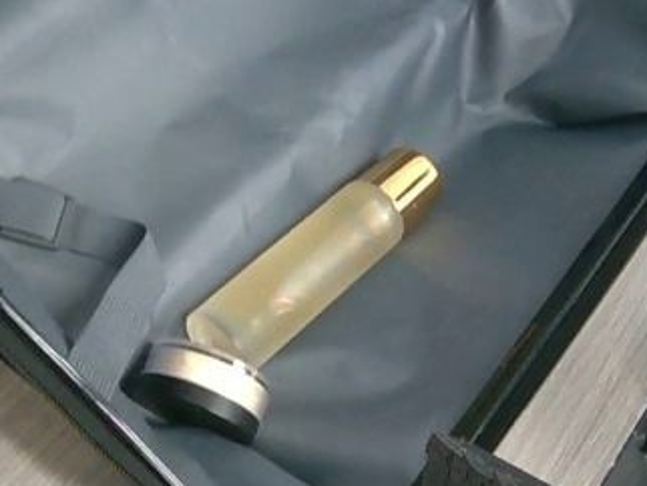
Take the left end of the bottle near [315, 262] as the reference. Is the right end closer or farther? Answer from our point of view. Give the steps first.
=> Ends: right [430, 161]; left [205, 358]
Axis, left to right (right, down, forward): (0.66, -0.57, 0.49)
Result: Farther.
